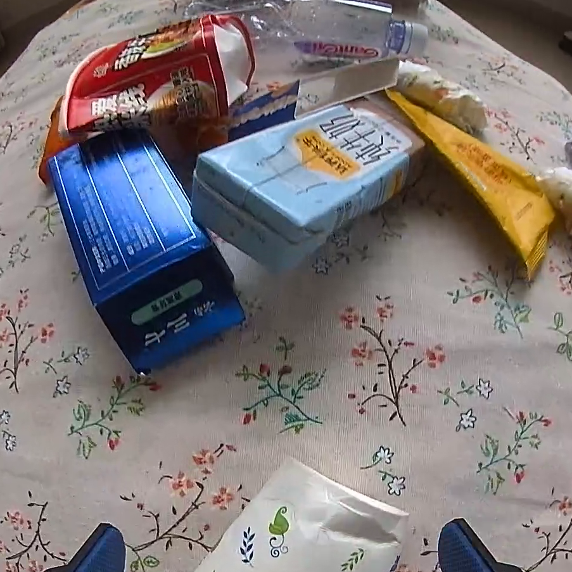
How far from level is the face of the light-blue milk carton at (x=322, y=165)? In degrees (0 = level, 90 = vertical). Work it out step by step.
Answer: Normal (right, down, forward): (0.33, -0.46, -0.82)
Up: (-0.01, -0.41, -0.91)
Result: 20 deg.
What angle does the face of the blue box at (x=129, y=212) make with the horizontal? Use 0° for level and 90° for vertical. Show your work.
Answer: Normal (right, down, forward): (0.04, -0.43, -0.90)
Up: (-0.01, -0.41, -0.91)
Result: 3 deg.
